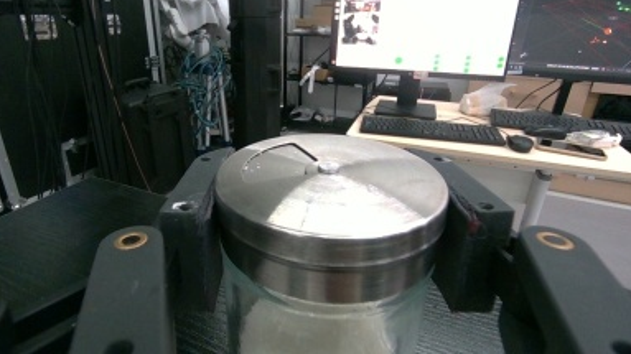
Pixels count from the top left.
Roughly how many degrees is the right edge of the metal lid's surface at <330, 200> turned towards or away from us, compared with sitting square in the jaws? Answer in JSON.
{"direction": "none", "degrees": 0}
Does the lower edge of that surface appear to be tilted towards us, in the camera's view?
yes
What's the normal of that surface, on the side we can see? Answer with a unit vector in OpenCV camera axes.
(0.06, -0.86, -0.51)
